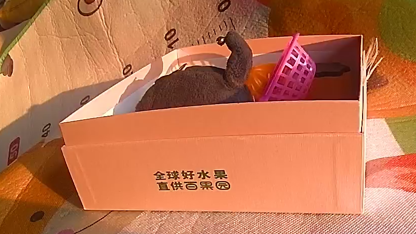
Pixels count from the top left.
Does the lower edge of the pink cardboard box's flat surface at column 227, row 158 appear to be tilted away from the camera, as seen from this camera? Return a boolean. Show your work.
Normal (right, down, forward): x=-0.36, y=0.38, z=-0.86
Result: True
